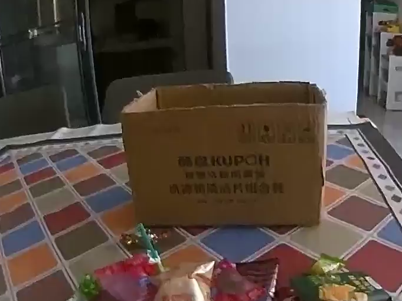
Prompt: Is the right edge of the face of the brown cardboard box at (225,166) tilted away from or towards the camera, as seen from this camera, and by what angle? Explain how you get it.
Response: Normal (right, down, forward): [-0.19, 0.38, -0.91]
Result: 8 degrees towards the camera

